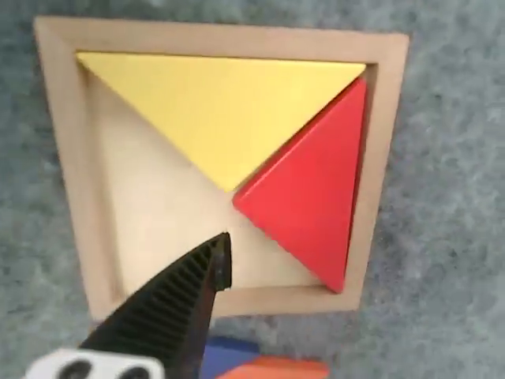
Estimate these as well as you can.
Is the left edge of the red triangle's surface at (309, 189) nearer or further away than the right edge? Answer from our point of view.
nearer
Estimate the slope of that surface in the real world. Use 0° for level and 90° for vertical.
2 deg
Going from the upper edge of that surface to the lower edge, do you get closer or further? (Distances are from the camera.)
further
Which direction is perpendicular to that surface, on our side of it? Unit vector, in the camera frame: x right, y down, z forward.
x=0.14, y=0.39, z=-0.91
